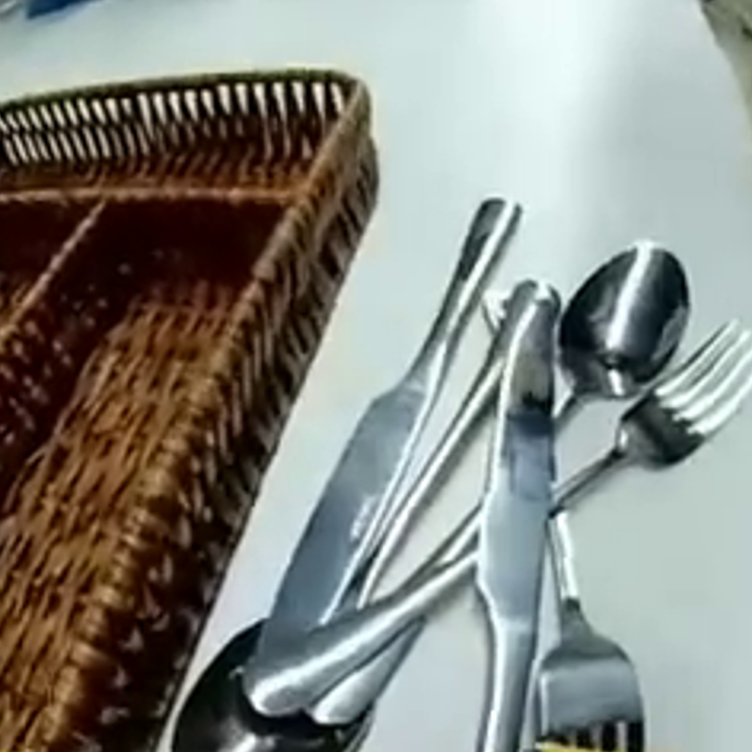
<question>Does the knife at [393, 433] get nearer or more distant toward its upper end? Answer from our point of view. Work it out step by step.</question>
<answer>Ends: upper [505, 200]; lower [271, 663]
Axis, lower to upper (right, down, forward): [0.40, -0.72, 0.57]
Result: More distant</answer>
